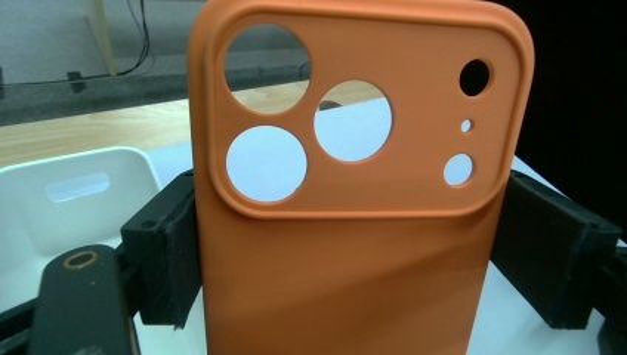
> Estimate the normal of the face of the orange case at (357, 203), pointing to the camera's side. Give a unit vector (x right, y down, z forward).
[0.11, 0.31, -0.95]
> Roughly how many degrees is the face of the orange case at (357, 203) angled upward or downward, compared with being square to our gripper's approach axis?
Down by 1°.
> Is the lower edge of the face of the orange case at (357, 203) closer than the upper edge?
No.
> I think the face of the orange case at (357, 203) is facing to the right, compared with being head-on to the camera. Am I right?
Yes.
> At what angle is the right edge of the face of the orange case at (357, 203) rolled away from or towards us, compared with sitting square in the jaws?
Away by 6°.
